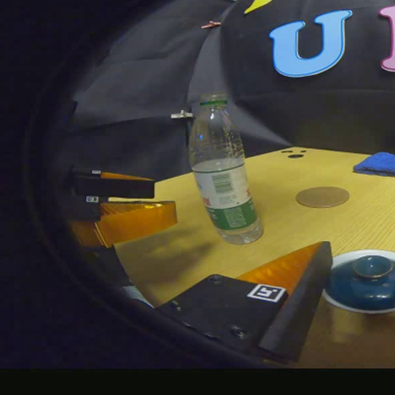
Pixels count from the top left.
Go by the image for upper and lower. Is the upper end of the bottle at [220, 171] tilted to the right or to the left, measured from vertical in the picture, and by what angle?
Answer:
13 degrees left.
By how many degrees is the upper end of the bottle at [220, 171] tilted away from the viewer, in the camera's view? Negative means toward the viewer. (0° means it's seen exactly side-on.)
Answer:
-16
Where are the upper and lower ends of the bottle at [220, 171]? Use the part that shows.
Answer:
[211, 95] and [244, 244]
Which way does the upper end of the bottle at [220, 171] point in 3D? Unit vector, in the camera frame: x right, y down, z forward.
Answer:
(-0.28, -0.90, -0.33)
